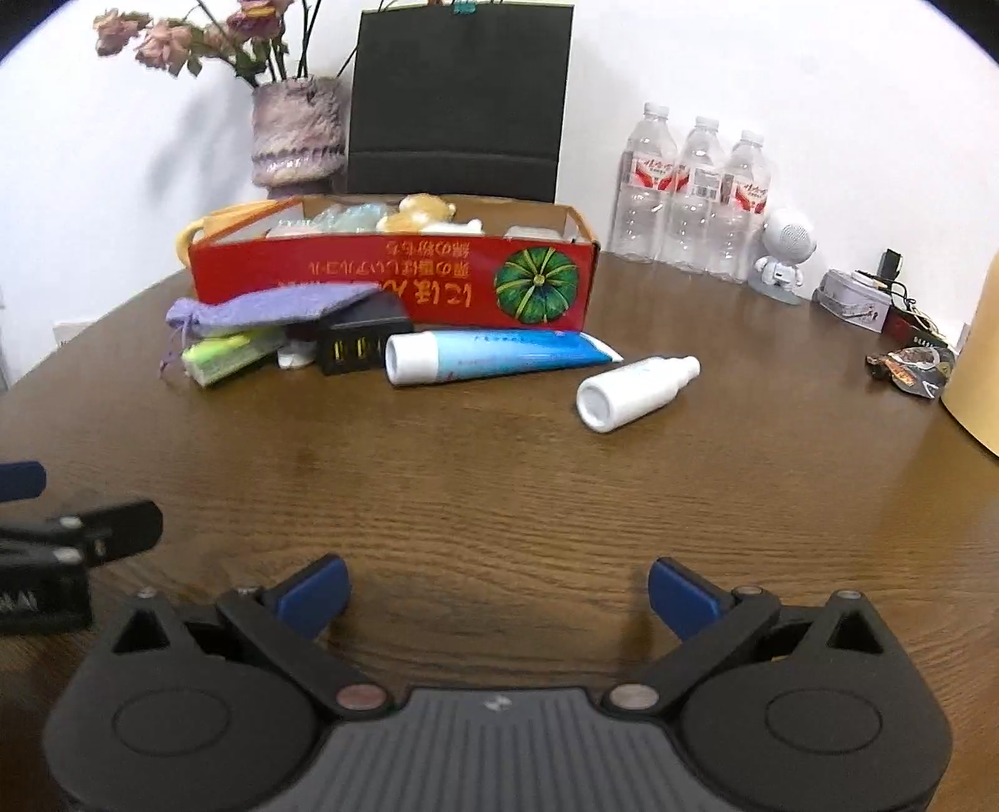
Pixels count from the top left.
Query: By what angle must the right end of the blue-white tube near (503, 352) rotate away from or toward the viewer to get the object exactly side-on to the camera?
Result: turn it toward the viewer by 27°
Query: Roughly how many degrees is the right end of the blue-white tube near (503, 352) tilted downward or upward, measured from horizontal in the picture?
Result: up by 3°
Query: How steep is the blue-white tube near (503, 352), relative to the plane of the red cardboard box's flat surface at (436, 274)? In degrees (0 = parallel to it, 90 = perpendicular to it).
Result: 25°
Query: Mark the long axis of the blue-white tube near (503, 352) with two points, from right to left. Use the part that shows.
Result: (621, 349) and (385, 360)
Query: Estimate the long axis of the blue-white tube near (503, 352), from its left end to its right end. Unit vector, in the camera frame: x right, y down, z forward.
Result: x=0.91, y=-0.09, z=0.40
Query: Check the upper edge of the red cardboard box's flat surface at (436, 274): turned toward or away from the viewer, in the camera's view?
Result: toward
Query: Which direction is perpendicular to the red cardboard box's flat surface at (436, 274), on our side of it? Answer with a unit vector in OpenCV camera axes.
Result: x=-0.05, y=0.58, z=-0.81
